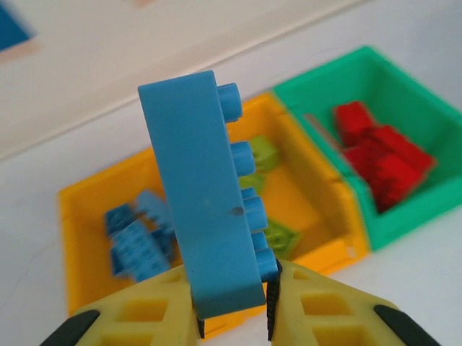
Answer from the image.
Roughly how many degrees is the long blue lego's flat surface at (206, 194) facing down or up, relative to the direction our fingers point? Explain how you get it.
Normal (right, down, forward): [0.07, 0.10, -0.99]
Fingers: [0.01, -0.43, 0.90]
Result: Up by 20°.
